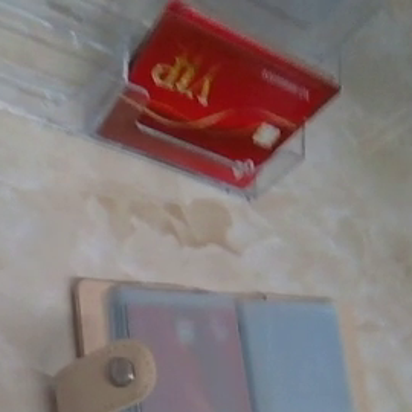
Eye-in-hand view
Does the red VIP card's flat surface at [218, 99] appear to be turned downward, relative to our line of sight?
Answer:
yep
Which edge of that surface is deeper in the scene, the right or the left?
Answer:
right
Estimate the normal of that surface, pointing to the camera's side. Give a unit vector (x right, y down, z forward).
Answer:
[0.31, 0.62, -0.72]
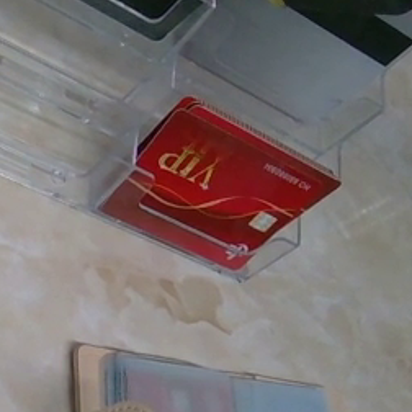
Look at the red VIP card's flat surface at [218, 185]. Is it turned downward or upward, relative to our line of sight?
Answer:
down
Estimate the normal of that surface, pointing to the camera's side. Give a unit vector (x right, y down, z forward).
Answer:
[0.33, 0.55, -0.77]
